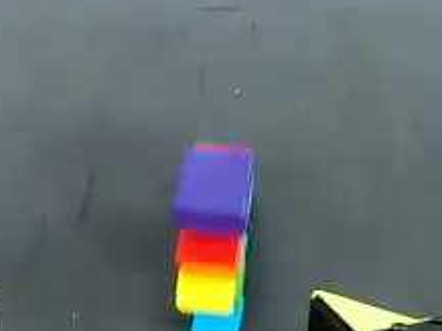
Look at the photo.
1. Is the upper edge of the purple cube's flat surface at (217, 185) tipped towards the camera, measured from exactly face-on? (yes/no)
No
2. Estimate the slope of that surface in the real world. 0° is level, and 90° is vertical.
13°
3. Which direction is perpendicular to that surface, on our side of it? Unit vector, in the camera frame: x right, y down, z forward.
[-0.01, -0.62, -0.79]
